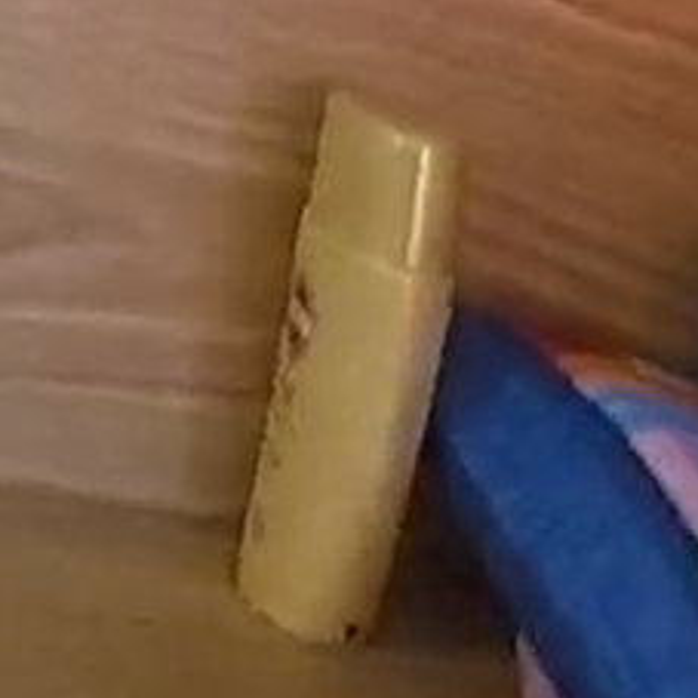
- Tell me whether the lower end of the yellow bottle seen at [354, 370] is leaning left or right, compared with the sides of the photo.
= left
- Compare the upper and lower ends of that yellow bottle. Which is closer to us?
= the upper end
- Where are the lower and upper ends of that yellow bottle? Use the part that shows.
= [300, 634] and [394, 106]
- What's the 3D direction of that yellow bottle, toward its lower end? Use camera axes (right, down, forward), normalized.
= [-0.22, 0.94, 0.27]
